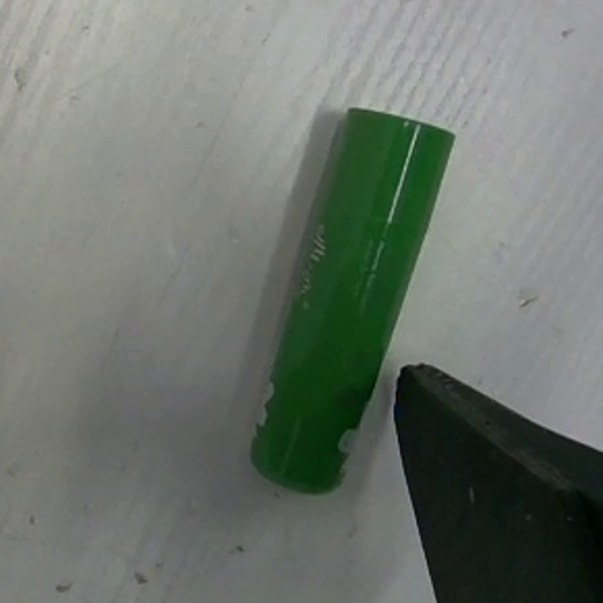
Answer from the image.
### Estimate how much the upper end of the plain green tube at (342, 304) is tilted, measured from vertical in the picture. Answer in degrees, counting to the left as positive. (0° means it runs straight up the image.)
-16

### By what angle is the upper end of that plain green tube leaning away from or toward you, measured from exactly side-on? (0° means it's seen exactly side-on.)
8 degrees toward me.

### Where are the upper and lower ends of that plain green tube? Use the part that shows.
(395, 115) and (289, 488)

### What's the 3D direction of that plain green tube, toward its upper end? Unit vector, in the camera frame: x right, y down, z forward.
[0.26, -0.96, -0.14]

